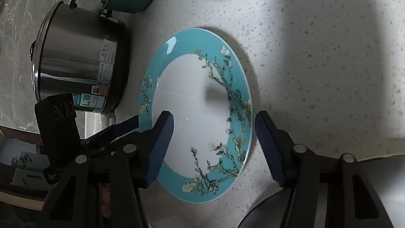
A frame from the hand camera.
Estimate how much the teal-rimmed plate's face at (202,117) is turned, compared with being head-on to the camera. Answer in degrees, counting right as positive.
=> -48
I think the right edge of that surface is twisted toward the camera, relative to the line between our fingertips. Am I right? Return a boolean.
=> true
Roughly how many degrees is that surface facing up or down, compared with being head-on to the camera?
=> 2 deg down
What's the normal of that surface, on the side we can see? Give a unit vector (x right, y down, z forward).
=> x=-0.74, y=0.01, z=-0.68
